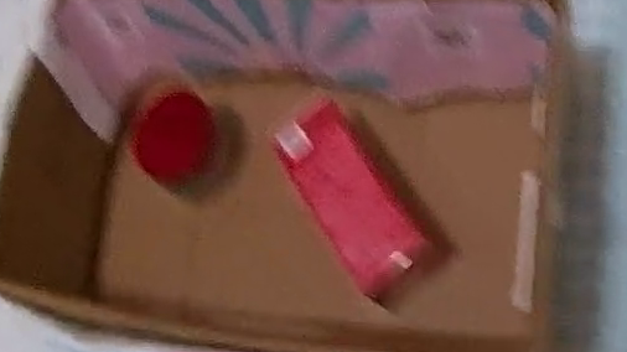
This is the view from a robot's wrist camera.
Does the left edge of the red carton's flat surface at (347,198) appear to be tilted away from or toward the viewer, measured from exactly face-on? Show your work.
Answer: Normal (right, down, forward): [-0.42, -0.31, -0.85]
Result: Away from the viewer
